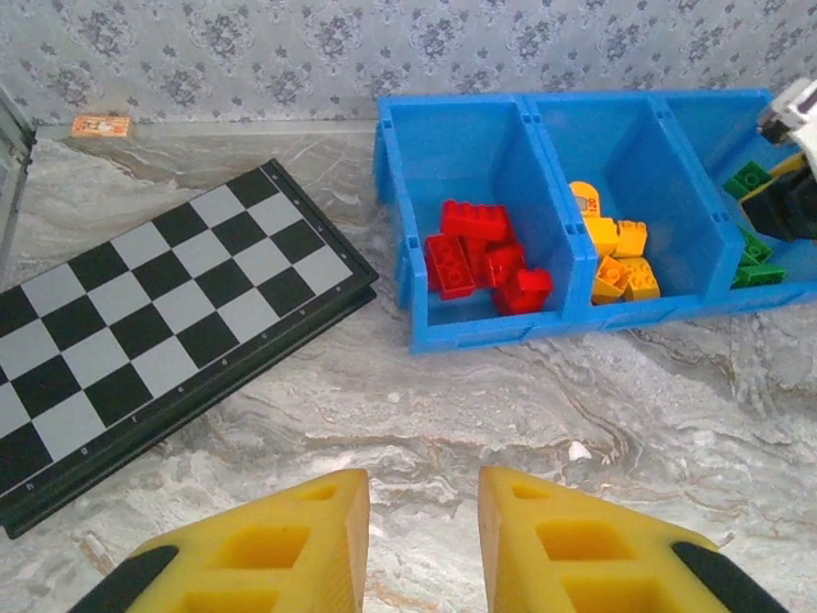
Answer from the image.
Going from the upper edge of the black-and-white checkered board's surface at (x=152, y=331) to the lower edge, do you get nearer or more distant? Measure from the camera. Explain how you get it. Normal (right, down, forward): (0.12, -0.45, -0.88)
Result: Nearer
